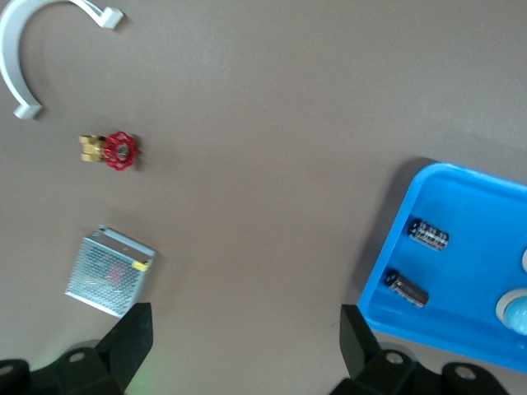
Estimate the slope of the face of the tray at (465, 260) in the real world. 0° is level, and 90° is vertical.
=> 0 degrees.
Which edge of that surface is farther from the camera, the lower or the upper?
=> The lower edge.
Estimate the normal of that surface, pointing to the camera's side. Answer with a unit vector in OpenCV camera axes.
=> (-0.08, 0.28, -0.96)
